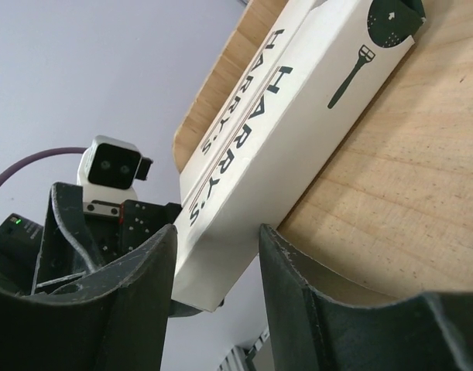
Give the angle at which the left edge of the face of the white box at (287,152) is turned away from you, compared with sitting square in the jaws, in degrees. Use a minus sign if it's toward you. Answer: -9
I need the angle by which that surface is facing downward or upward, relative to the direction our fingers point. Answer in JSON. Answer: {"direction": "up", "degrees": 27}
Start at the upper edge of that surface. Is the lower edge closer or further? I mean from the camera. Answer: further
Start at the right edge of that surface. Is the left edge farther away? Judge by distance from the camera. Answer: no
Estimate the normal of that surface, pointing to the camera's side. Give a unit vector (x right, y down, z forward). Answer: (0.20, 0.37, -0.91)
